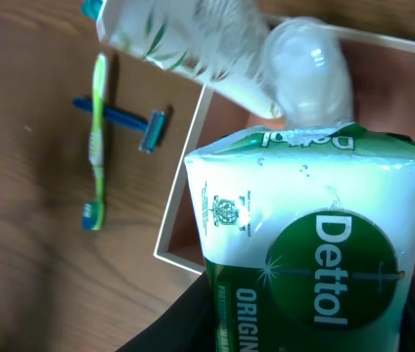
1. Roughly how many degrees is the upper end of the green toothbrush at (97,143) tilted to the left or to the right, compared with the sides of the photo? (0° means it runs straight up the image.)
0 degrees
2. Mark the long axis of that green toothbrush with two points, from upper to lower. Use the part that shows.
(98,53) and (97,230)
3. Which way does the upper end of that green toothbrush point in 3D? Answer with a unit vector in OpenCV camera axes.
[0.01, -1.00, -0.02]
